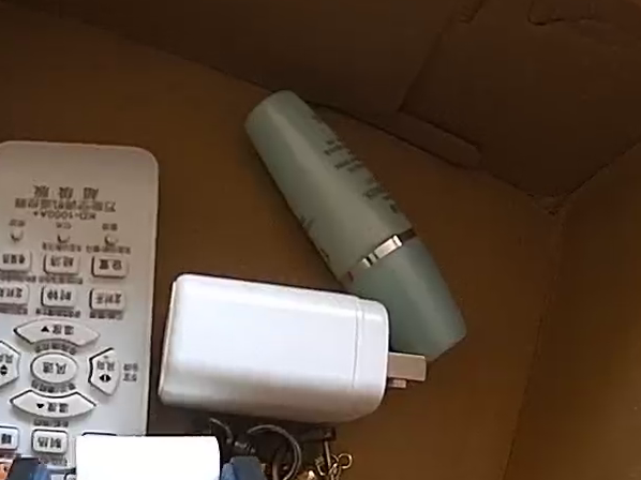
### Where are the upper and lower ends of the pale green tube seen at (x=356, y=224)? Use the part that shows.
(x=259, y=103) and (x=446, y=350)

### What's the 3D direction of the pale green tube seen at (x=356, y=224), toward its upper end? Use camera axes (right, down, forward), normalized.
[-0.59, -0.78, 0.19]

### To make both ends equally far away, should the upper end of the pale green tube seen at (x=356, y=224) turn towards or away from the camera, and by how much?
turn it 11° towards the camera

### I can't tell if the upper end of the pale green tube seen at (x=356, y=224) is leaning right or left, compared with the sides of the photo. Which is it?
left

